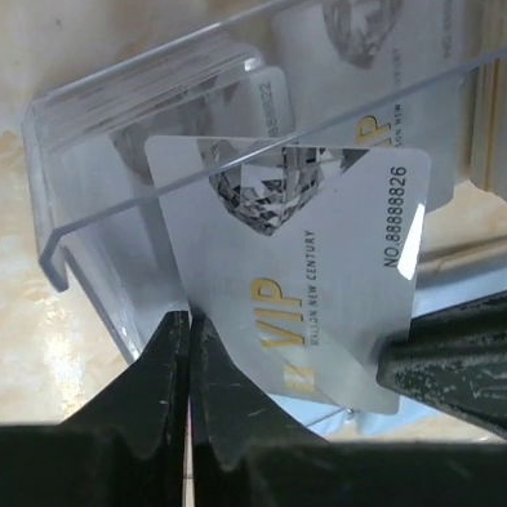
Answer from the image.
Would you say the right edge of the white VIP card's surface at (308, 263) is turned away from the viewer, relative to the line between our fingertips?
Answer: No
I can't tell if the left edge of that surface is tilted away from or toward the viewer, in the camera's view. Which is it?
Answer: Away
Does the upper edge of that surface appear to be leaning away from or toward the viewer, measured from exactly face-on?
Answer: Toward
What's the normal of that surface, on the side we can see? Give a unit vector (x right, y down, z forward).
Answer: x=-0.21, y=0.59, z=-0.78
